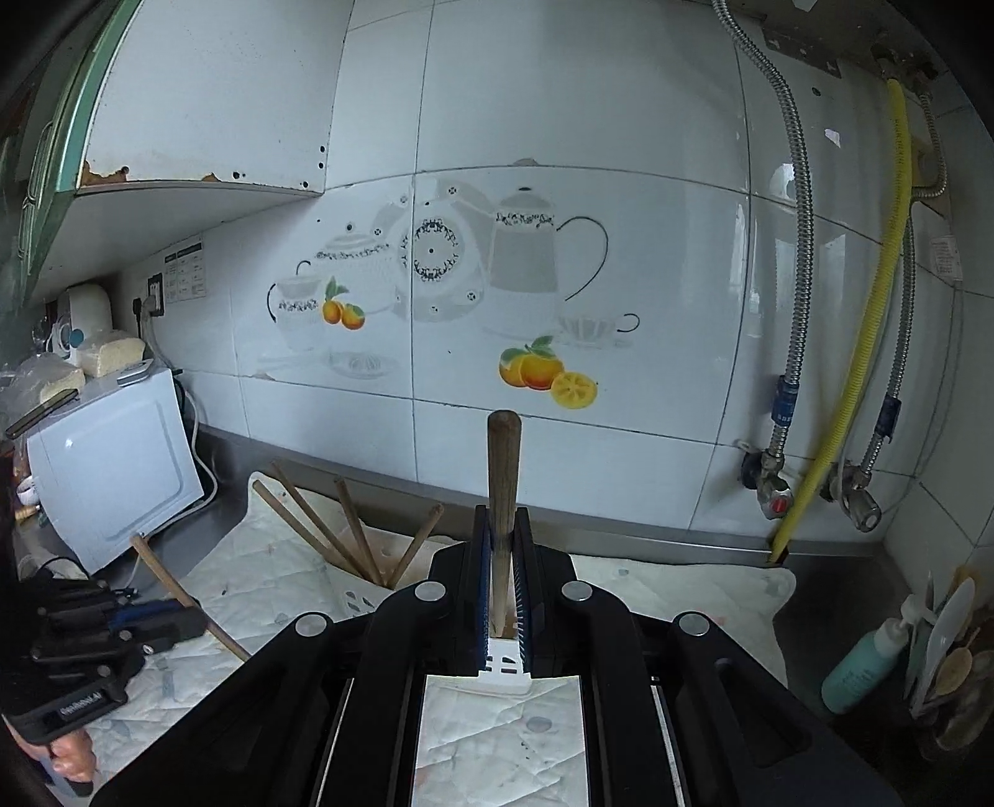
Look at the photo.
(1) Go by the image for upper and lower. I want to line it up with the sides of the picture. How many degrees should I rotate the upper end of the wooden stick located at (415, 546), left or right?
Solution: Turn it left by 33 degrees.
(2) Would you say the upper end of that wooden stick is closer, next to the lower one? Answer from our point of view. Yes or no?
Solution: Yes.
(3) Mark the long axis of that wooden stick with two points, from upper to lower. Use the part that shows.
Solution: (442, 504) and (388, 587)
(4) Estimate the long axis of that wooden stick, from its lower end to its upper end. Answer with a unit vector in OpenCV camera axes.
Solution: x=0.50, y=-0.79, z=-0.37
